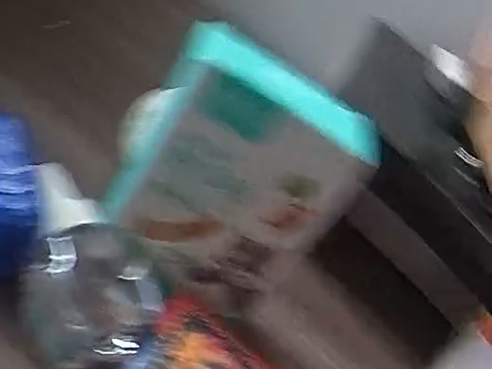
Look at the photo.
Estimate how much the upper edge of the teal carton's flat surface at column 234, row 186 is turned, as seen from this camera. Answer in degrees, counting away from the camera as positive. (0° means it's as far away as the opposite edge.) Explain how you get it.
Normal (right, down, forward): (-0.11, 0.50, -0.86)
Result: -30
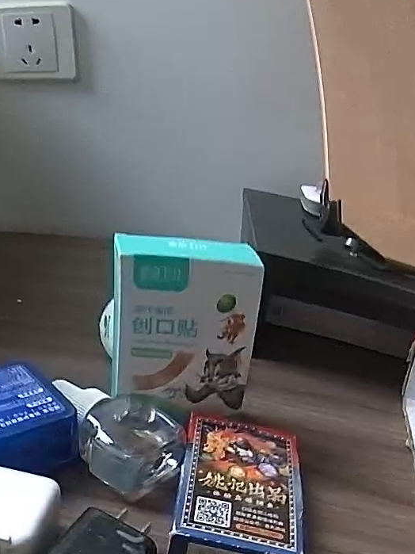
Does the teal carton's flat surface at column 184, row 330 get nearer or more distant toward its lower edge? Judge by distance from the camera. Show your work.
Normal (right, down, forward): (0.18, 0.32, -0.93)
Result: More distant
